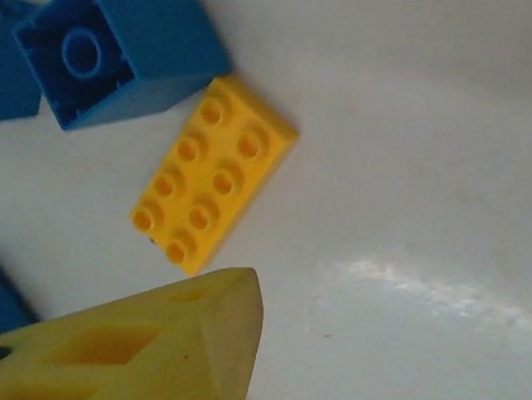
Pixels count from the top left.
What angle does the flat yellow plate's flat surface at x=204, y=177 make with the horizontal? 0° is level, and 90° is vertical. 0 degrees.
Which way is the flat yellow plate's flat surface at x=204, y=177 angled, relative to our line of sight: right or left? Left.
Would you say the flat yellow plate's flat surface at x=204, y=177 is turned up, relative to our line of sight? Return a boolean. False
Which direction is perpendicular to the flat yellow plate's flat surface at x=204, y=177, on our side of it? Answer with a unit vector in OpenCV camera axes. (-0.52, 0.29, -0.80)
